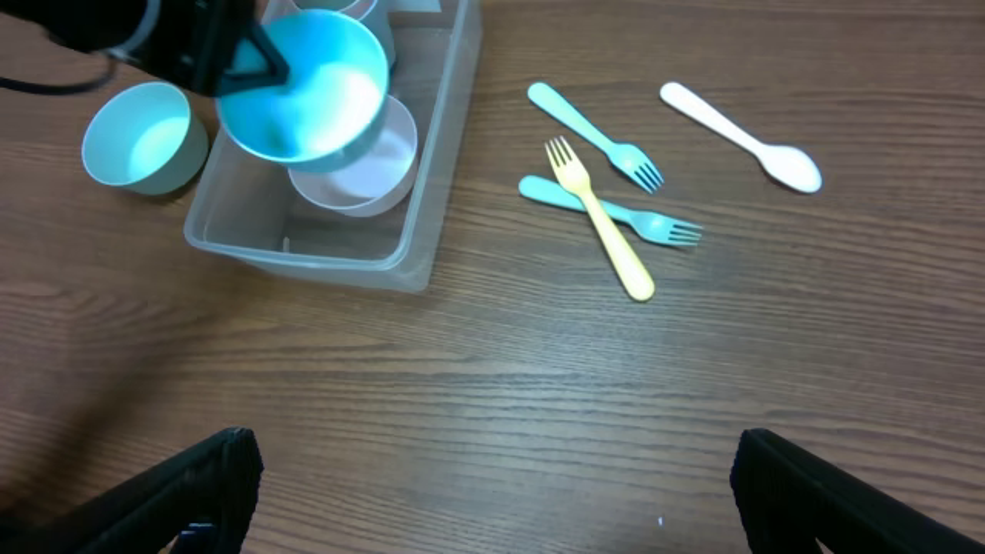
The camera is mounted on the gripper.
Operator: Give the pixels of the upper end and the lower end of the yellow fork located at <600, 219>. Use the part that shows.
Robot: <552, 139> and <648, 299>
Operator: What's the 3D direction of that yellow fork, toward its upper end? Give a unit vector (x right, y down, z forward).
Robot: [-0.41, -0.85, 0.33]
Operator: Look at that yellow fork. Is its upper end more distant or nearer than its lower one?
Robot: More distant.
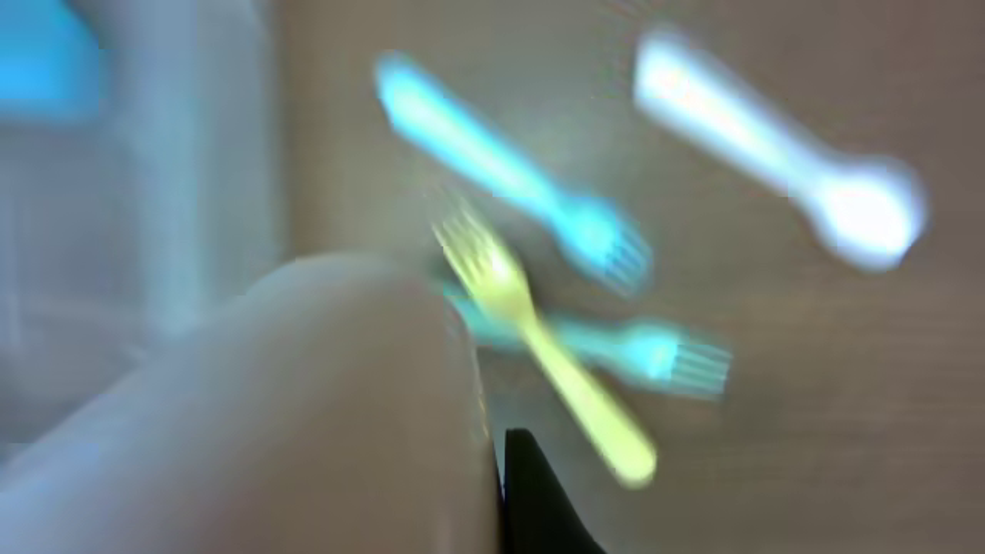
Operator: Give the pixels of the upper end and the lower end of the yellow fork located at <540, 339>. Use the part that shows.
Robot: <442, 212> and <650, 480>
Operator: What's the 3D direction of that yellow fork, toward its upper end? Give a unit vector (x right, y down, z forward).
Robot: [-0.61, -0.79, -0.04]
